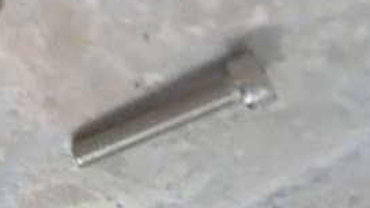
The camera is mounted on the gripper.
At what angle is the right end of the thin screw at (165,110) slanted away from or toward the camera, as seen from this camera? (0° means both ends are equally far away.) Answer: toward by 5 deg
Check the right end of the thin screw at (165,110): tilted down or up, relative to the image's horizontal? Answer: up
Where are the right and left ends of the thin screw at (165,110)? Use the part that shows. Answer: (265,67) and (70,151)
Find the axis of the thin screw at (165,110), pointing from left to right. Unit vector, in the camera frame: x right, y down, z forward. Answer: x=0.91, y=-0.42, z=-0.07
